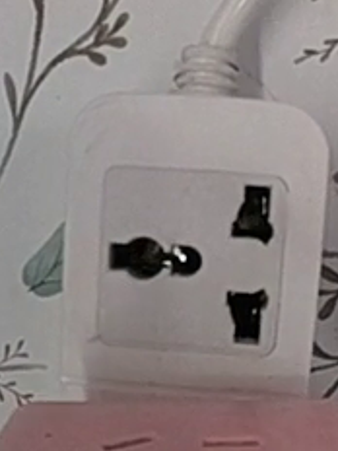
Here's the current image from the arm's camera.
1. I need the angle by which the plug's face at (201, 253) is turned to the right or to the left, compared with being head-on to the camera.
2° left.
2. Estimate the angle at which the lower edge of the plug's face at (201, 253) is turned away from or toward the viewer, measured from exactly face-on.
7° away.
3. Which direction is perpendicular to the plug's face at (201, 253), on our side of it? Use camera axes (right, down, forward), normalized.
[-0.09, 0.07, -0.99]
